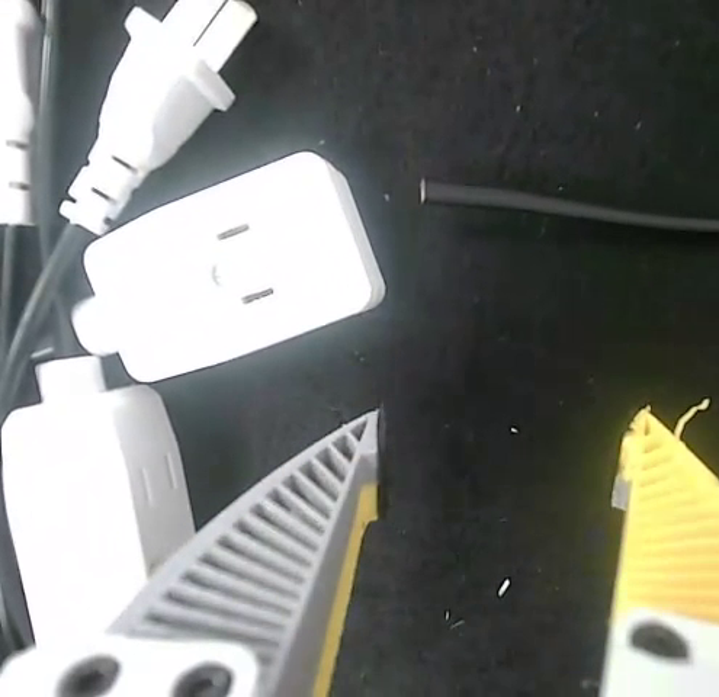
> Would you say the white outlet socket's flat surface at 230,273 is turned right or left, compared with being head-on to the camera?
Left
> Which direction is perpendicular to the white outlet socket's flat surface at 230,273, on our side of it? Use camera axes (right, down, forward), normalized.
[-0.15, 0.06, -0.99]
